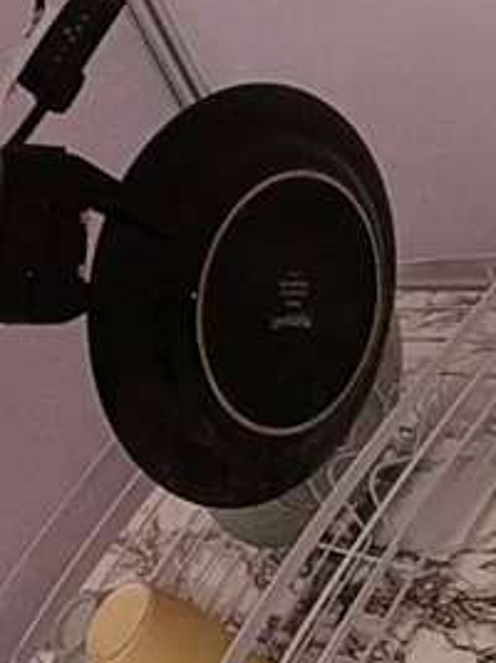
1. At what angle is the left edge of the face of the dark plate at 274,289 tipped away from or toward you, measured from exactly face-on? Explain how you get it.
Normal (right, down, forward): (0.44, 0.07, -0.90)
Result: 28° toward me
